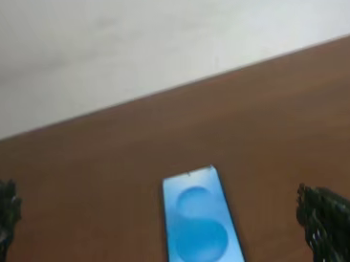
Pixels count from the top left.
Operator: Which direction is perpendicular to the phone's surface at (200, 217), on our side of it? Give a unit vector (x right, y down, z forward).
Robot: (-0.28, -0.78, -0.56)
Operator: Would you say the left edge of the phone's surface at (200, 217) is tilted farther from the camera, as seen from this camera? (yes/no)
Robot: Yes
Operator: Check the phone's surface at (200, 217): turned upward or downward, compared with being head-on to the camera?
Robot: Upward
